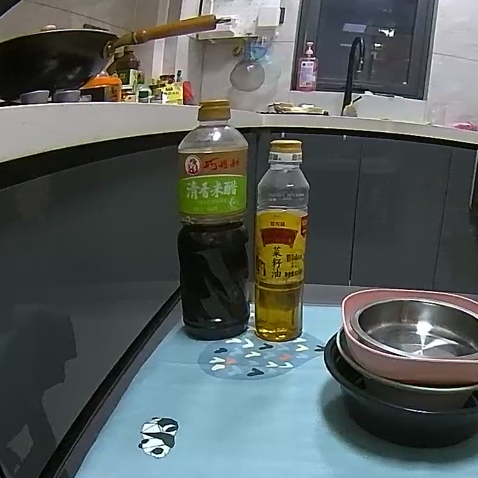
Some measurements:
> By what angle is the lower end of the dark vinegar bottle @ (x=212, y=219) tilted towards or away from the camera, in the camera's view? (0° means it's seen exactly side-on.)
12 degrees away from the camera.
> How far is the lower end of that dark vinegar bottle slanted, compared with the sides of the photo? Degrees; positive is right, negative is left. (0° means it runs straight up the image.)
1
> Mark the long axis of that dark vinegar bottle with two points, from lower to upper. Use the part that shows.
(x=217, y=340) and (x=215, y=100)
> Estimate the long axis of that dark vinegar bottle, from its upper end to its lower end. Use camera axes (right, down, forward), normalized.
(0.02, 0.97, 0.24)
